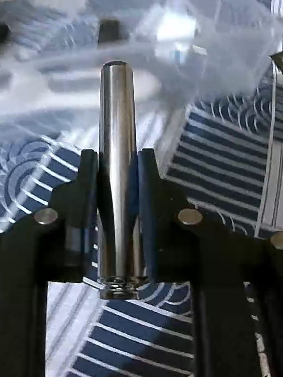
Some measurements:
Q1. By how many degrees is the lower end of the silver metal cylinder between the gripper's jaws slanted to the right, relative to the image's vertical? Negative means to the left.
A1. 1

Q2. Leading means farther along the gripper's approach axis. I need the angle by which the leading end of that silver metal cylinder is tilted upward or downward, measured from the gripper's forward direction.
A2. up by 39°

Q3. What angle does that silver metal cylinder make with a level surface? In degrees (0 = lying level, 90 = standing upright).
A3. 8°

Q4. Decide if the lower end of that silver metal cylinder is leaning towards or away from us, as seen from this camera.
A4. towards

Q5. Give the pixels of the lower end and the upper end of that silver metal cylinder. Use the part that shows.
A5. 120,298 and 116,61

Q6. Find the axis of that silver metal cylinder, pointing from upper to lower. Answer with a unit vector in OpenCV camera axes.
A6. x=0.05, y=0.96, z=-0.27

